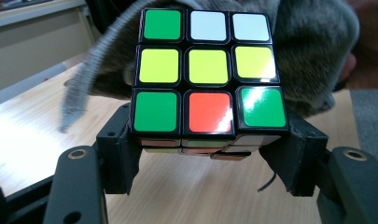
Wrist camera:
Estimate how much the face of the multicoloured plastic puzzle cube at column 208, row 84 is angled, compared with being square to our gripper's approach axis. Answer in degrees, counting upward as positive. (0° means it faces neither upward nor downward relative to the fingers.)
34
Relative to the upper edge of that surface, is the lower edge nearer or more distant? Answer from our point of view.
nearer
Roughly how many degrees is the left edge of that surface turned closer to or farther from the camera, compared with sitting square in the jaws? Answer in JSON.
{"direction": "closer", "degrees": 1}
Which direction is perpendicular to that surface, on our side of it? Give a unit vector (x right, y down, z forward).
(0.05, -0.29, -0.96)
